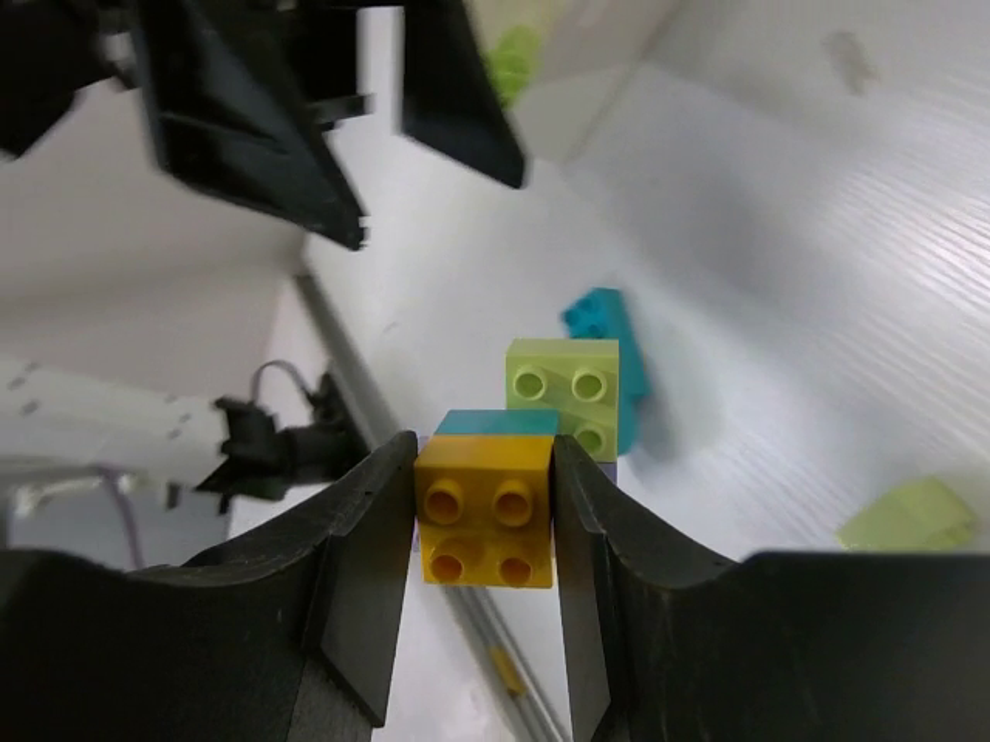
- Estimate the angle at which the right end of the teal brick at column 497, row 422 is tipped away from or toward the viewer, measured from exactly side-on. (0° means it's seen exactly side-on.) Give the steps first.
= Ends: right column 559, row 422; left column 435, row 422
Axis, left to right (right, down, forward): (0.99, 0.00, -0.13)
Result: 7 degrees toward
